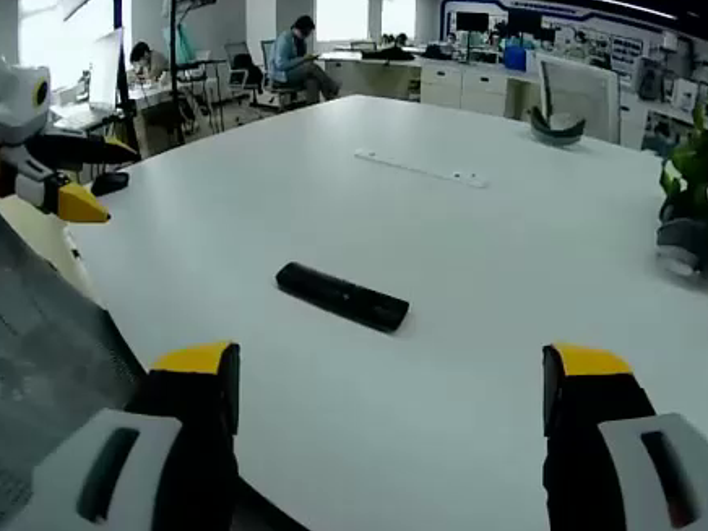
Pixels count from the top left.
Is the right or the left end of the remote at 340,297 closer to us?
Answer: Right
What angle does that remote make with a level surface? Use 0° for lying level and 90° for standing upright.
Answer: 1 degree
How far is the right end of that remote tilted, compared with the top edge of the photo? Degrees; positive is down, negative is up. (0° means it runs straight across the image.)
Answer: 21
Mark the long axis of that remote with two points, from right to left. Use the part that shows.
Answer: 404,321 and 277,271
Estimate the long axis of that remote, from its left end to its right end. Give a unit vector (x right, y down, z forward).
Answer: x=0.86, y=0.29, z=-0.41
